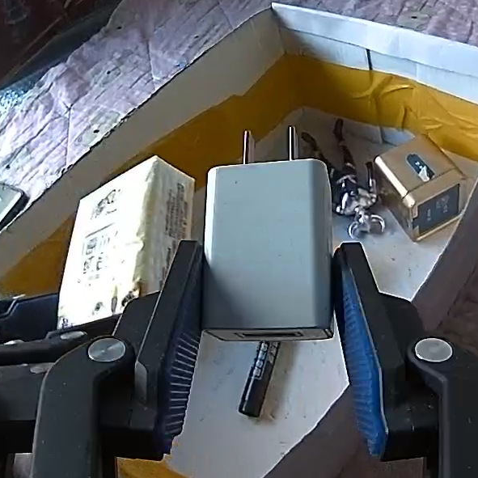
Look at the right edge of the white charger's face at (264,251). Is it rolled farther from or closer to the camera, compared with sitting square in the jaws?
Closer
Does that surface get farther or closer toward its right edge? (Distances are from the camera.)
Closer
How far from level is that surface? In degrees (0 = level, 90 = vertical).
20 degrees
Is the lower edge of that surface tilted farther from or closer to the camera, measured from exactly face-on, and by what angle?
Closer by 14 degrees
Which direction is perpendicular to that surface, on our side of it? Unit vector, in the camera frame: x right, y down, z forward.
(-0.24, -0.26, -0.94)
